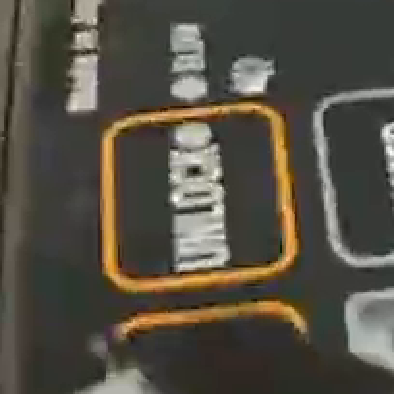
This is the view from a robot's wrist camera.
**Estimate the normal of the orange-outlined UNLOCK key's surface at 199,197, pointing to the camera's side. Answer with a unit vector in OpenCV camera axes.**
x=-0.10, y=-0.67, z=-0.74

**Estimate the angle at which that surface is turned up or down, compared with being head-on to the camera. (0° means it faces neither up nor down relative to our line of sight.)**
42 deg up

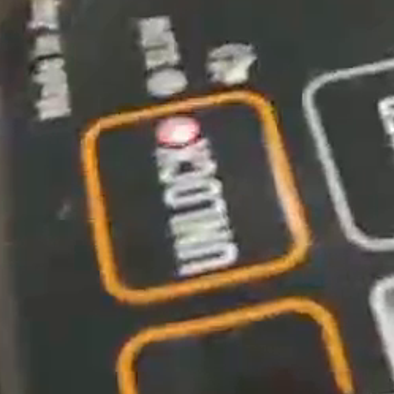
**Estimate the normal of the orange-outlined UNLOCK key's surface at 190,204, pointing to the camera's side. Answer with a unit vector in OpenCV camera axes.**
x=-0.16, y=-0.64, z=-0.75

